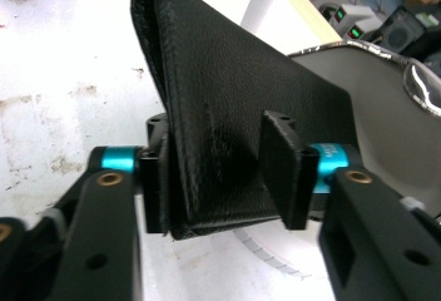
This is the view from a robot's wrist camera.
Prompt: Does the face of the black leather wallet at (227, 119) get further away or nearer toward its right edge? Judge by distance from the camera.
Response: Further away.

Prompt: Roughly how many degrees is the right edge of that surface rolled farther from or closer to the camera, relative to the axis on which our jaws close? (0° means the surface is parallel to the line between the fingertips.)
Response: 36° farther.

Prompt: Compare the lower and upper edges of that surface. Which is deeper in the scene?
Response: Upper.

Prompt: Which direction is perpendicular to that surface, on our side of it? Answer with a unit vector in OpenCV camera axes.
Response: [0.66, -0.26, -0.71]

